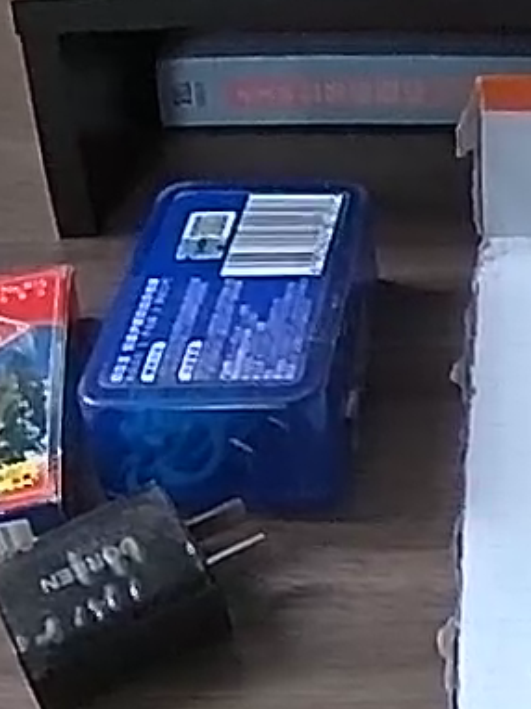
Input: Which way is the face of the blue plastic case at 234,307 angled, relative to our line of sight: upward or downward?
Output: up
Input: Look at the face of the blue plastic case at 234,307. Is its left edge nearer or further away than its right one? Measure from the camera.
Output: further away
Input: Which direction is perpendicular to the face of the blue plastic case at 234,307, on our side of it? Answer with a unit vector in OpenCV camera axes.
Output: (-0.14, -0.78, -0.61)
